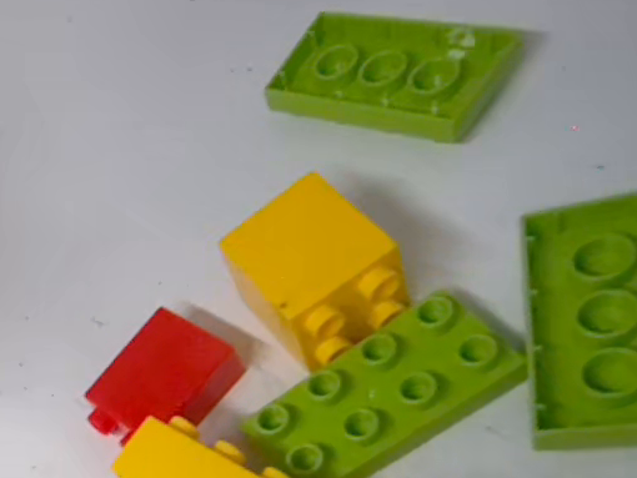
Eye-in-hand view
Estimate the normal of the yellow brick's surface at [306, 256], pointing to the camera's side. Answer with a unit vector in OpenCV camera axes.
[-0.21, -0.57, -0.79]
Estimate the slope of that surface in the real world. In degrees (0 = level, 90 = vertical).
1°.
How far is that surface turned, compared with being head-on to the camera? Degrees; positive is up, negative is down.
35
